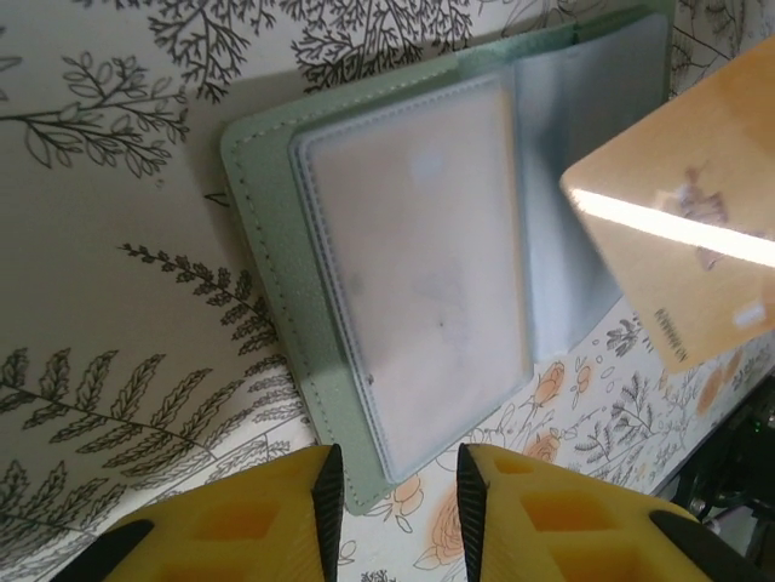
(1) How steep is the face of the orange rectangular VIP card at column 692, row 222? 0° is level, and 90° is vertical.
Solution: 39°.
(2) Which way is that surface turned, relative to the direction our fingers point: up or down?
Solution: Down.
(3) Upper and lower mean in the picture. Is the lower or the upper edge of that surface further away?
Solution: Lower.
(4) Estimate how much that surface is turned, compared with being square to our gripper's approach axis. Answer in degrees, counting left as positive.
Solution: 0
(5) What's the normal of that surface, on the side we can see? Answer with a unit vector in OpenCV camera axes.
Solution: [-0.01, 0.56, -0.83]
